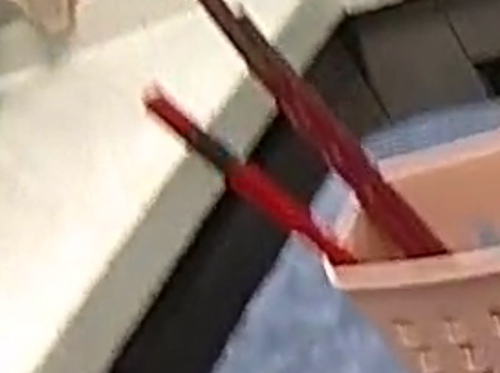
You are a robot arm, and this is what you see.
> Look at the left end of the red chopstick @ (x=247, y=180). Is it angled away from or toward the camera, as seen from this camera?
toward the camera
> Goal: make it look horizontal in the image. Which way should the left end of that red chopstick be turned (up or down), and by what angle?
turn it 40 degrees down
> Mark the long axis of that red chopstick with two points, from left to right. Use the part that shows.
(x=144, y=93) and (x=351, y=264)
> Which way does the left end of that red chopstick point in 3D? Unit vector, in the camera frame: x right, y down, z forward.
[-0.76, -0.61, -0.22]
